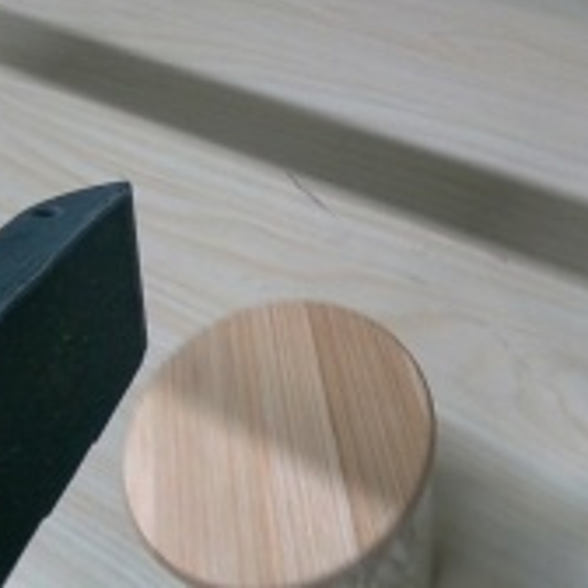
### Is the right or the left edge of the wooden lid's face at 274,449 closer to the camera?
right

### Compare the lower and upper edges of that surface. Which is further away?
upper

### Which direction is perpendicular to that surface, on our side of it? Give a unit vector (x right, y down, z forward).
(-0.14, -0.60, -0.79)

